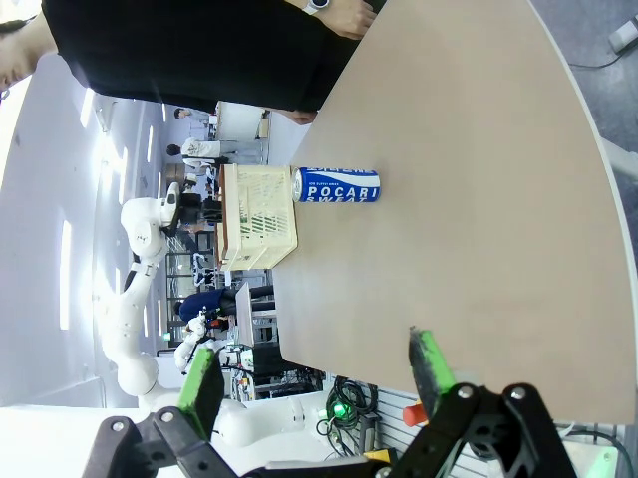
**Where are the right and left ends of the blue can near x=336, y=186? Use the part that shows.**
x=380, y=187 and x=293, y=186

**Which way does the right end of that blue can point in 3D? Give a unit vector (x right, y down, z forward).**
(0.91, -0.06, 0.42)

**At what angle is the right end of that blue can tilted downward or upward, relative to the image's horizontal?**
1° down.

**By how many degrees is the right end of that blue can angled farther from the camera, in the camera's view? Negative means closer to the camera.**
28

